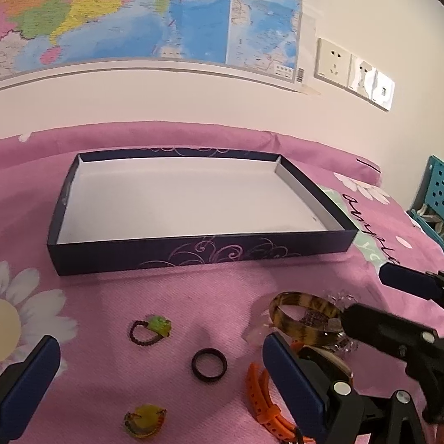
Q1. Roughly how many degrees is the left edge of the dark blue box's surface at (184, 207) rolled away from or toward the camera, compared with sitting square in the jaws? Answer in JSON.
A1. {"direction": "toward", "degrees": 2}

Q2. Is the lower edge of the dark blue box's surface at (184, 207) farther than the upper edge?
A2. No.

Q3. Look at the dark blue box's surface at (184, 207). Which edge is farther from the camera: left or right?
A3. Right.

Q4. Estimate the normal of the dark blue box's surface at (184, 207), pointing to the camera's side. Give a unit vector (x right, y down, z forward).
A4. [0.21, -0.79, -0.58]

